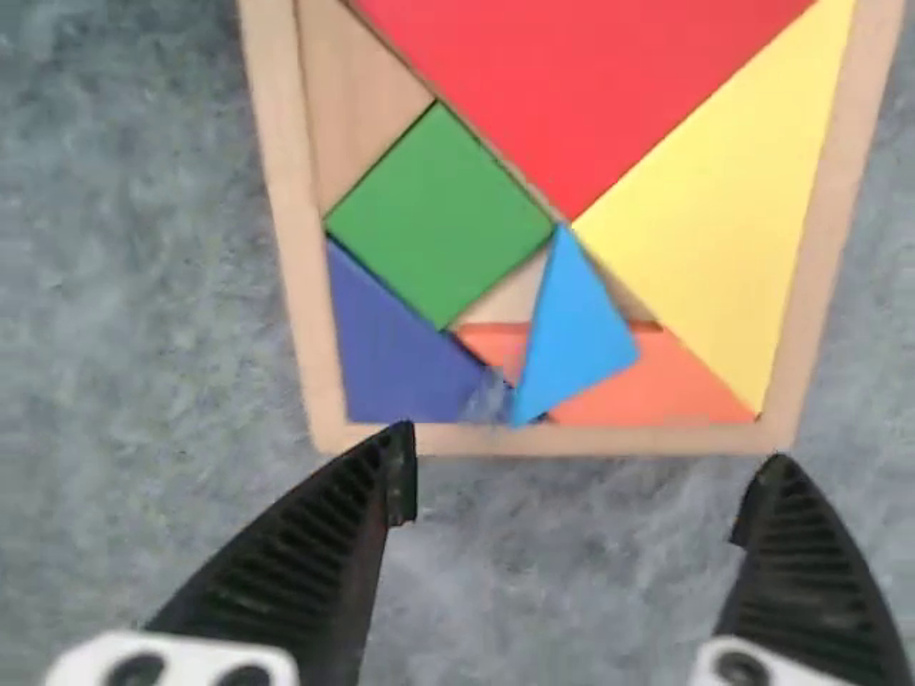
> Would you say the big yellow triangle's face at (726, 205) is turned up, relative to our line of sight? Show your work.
Normal (right, down, forward): (-0.02, 0.46, -0.89)
Result: no
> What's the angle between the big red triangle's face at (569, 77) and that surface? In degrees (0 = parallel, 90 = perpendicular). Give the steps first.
Normal (right, down, forward): (-0.02, 0.46, -0.89)
Other normal: (-0.02, 0.46, -0.89)
Result: 0°
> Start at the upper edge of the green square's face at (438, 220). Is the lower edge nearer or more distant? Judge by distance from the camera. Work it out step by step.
Normal (right, down, forward): (-0.05, 0.46, -0.88)
Result: more distant
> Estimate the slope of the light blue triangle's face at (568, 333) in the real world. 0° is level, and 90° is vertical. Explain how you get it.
Normal (right, down, forward): (-0.01, 0.46, -0.89)
Up: (-0.02, 0.45, -0.89)
Result: 1°
